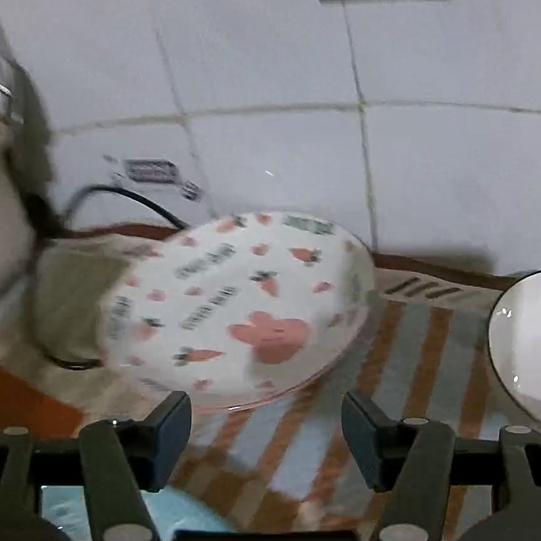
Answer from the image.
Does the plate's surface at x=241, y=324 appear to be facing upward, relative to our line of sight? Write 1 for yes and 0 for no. 1
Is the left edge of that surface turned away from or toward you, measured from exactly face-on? away
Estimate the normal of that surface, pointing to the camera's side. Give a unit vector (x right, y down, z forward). x=-0.20, y=-0.75, z=-0.63
